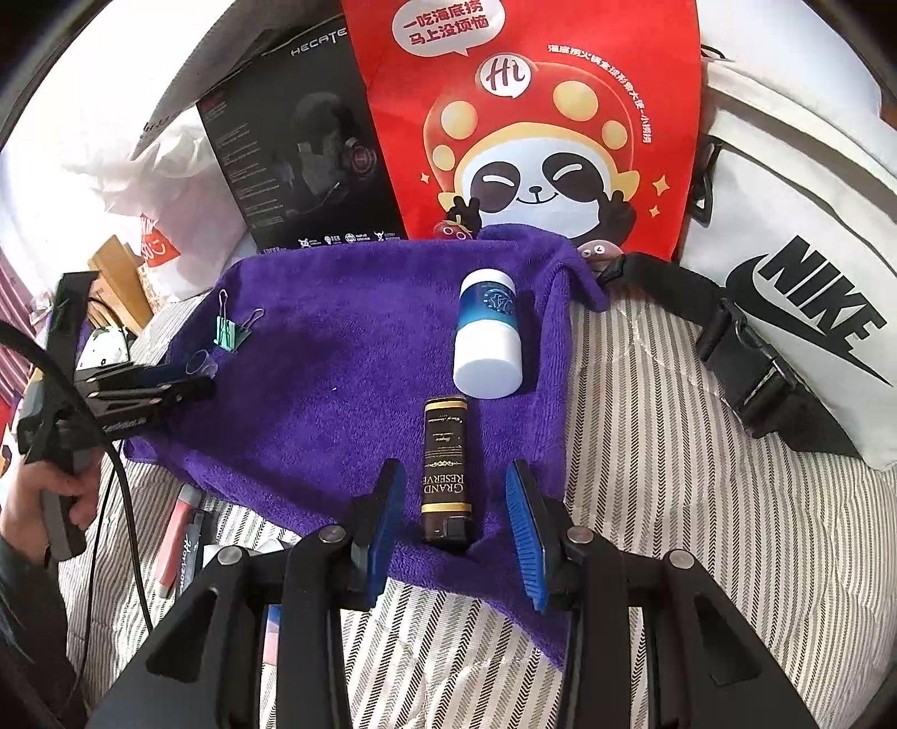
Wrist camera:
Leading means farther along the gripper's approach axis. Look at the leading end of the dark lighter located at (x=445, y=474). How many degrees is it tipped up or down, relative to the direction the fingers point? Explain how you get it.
Ends: upper (x=445, y=396); lower (x=446, y=552)
Axis, lower to upper (right, down, forward): [-0.01, -0.76, 0.65]
Fingers: [0.02, -0.21, 0.98]
Result: Up by 37°
